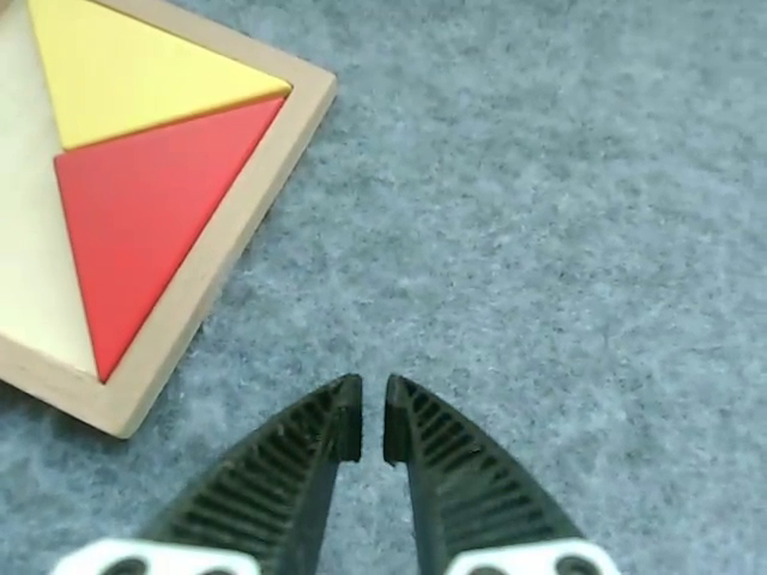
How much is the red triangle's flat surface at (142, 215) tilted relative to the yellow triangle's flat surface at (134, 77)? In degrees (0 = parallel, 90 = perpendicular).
1 degree.
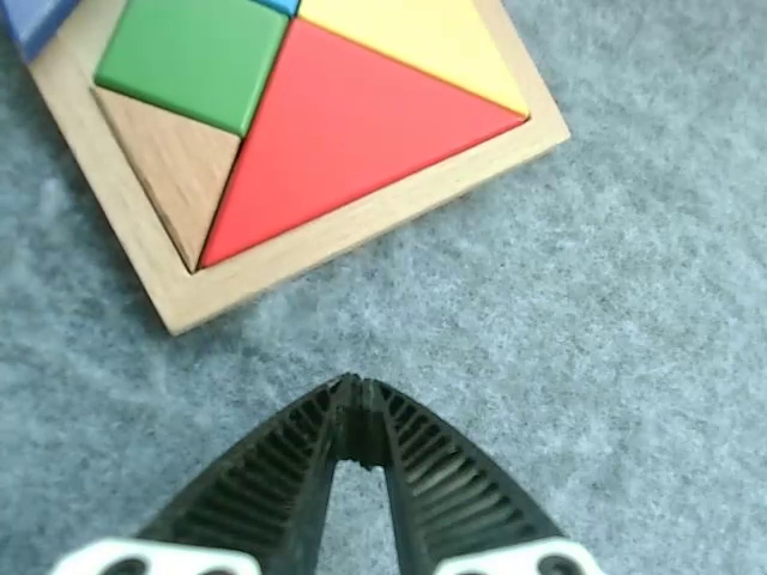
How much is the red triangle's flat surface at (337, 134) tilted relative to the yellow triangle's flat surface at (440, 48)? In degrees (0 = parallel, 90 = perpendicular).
1 degree.
